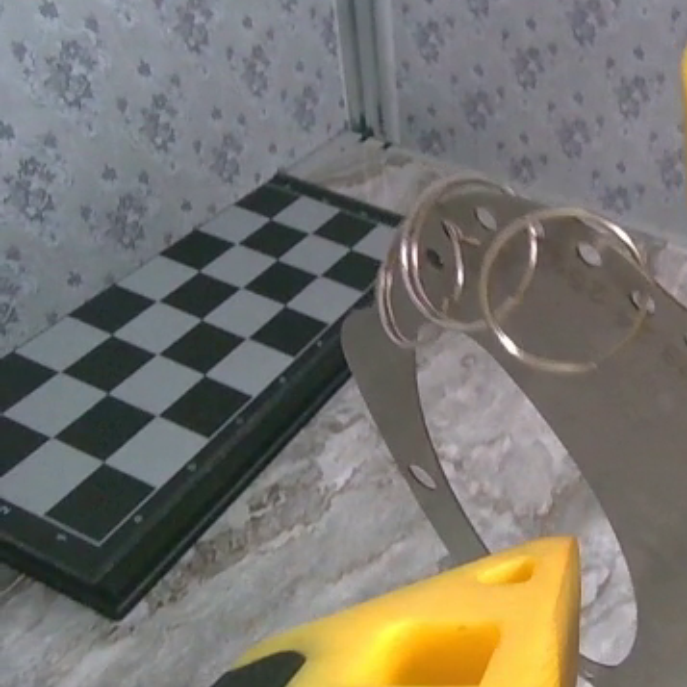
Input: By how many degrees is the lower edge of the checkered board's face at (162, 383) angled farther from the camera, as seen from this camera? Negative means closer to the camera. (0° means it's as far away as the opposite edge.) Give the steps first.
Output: Normal (right, down, forward): [-0.11, -0.71, -0.70]
Result: -44
